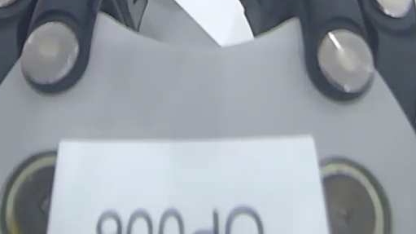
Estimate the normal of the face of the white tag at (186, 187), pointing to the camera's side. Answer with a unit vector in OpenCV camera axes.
[0.01, -0.20, -0.98]
